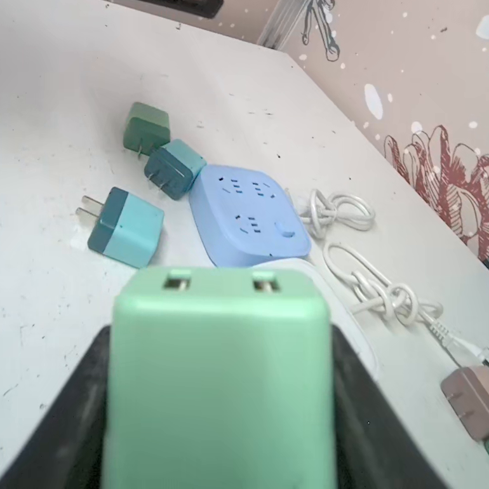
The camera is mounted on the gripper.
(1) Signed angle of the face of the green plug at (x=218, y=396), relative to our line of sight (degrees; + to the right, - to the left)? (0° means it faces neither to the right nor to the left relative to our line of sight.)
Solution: 0
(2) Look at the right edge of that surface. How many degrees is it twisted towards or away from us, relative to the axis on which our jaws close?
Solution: 0°
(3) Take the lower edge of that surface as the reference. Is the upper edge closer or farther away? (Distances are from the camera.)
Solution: closer
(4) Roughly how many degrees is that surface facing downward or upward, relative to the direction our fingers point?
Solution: 39° up
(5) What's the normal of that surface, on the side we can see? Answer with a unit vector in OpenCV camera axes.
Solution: [0.06, 0.09, -0.99]
